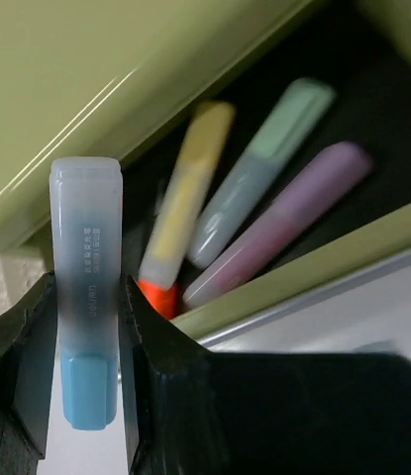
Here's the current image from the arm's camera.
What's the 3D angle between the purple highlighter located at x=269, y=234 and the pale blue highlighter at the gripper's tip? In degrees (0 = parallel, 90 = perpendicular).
38 degrees.
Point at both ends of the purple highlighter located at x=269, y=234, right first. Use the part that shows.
x=361, y=149 and x=188, y=307
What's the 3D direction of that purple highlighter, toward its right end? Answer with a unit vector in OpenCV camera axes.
[0.69, -0.70, -0.19]
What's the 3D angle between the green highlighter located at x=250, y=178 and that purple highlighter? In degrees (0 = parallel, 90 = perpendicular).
10 degrees.
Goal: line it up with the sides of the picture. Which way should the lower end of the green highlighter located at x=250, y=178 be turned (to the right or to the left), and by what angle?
Turn it right by 36 degrees.
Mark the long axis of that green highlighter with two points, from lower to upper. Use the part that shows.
x=190, y=261 and x=320, y=81
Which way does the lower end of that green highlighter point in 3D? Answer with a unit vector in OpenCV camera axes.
[-0.56, 0.79, 0.25]
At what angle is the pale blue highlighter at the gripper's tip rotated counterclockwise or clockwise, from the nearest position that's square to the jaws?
CW by 1 degree.
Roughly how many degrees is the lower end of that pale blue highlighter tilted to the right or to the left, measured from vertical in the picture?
0 degrees.
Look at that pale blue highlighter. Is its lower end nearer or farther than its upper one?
Farther.
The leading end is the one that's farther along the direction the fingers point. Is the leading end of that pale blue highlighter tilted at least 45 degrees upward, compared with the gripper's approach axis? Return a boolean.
True
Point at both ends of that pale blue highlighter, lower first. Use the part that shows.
x=88, y=430 and x=87, y=157
